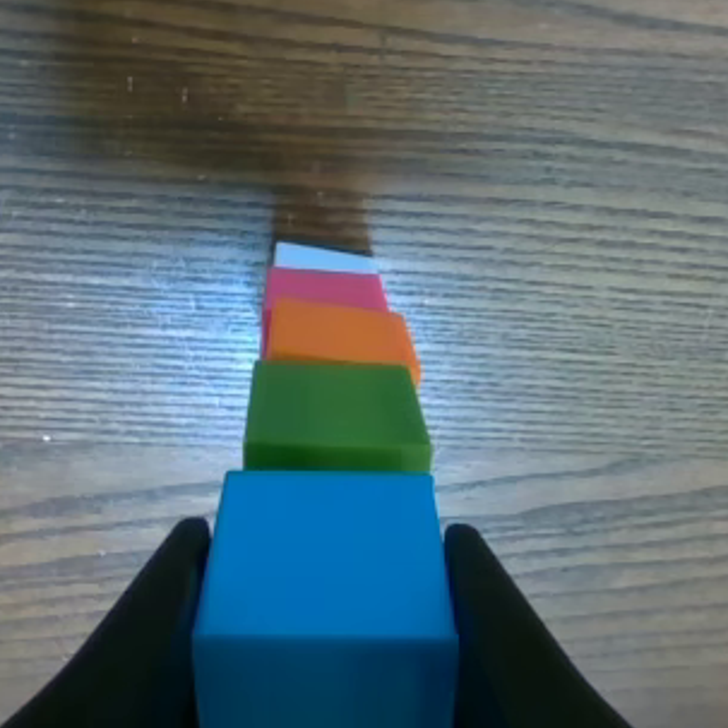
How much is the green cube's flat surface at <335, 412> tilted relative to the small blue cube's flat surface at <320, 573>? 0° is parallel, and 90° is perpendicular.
3°.
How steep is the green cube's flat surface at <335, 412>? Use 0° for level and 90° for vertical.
87°.
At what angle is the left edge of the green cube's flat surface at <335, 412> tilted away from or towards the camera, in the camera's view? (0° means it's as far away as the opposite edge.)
Towards by 3°.
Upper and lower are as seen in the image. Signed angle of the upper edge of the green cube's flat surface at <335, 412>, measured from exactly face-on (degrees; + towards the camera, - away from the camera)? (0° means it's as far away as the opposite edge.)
-59
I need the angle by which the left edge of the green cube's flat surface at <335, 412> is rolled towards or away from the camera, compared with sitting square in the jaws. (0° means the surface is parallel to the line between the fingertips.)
0°.
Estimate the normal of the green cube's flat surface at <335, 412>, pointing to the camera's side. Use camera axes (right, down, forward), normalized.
x=0.04, y=-0.89, z=-0.45
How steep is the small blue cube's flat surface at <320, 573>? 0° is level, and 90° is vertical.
84°.
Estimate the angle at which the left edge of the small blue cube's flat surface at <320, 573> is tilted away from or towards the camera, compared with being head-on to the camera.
Towards by 1°.
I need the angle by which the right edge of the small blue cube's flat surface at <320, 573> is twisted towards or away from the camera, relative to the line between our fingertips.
Towards by 1°.
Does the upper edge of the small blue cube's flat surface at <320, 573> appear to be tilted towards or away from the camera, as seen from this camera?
Away.
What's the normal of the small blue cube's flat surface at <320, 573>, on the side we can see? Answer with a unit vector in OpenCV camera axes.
x=0.03, y=-0.86, z=-0.50
